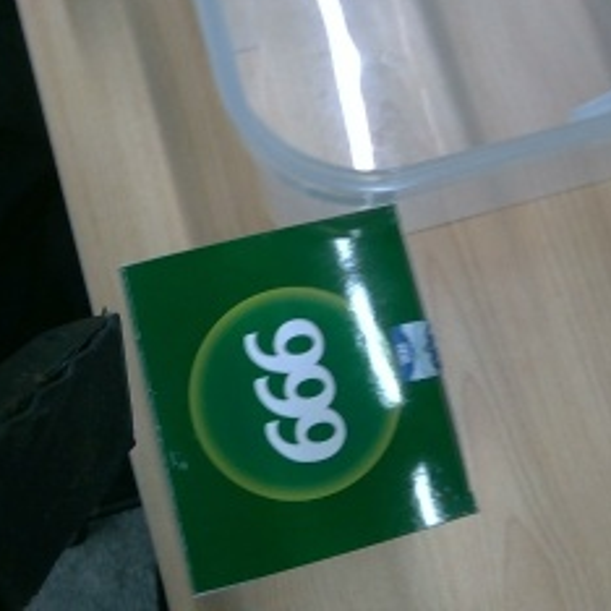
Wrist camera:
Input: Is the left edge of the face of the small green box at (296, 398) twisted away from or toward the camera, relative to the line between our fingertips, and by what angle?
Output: toward by 5 deg
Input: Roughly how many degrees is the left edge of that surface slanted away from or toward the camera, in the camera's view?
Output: toward by 1 deg
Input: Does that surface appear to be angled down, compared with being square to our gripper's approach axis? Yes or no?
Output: no
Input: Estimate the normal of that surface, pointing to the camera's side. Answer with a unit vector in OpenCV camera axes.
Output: x=0.03, y=-0.08, z=-1.00
